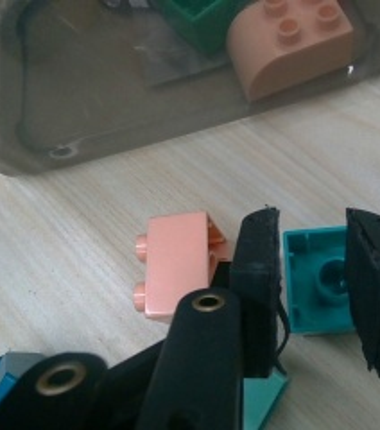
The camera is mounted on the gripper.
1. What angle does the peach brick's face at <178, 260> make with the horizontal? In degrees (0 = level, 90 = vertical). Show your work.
Normal (right, down, forward): x=-0.31, y=-0.34, z=-0.89
Up: x=-0.30, y=-0.35, z=-0.89
Result: 1 degree.
